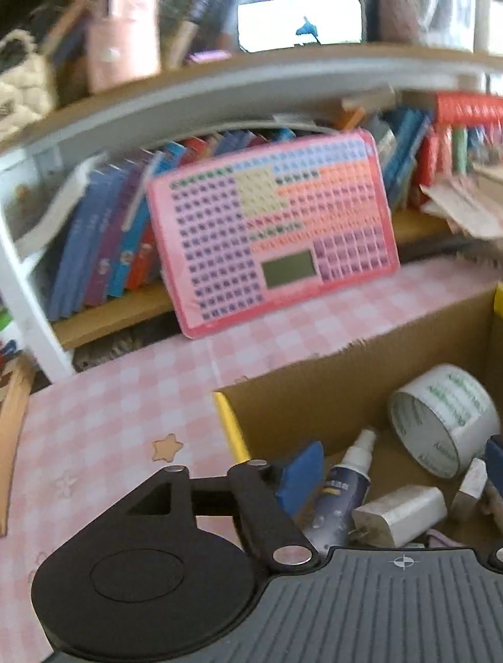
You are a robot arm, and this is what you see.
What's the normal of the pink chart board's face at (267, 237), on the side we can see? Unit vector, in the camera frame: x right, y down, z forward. (0.09, 0.17, -0.98)
